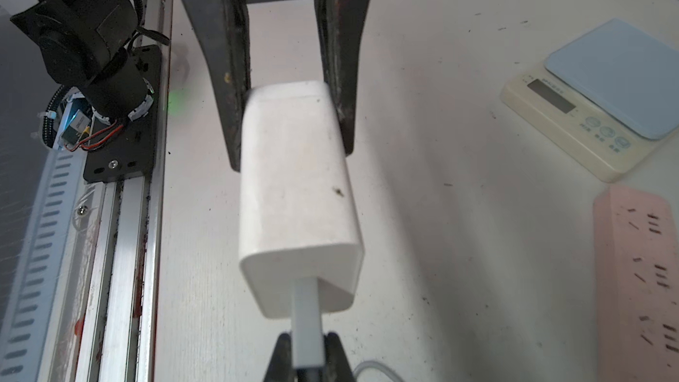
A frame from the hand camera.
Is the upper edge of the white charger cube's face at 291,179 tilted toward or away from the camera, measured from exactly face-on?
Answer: Away
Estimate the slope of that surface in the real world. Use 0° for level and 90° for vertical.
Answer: 4°
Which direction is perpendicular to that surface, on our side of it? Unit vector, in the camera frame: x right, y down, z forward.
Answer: (0.07, -0.53, -0.85)
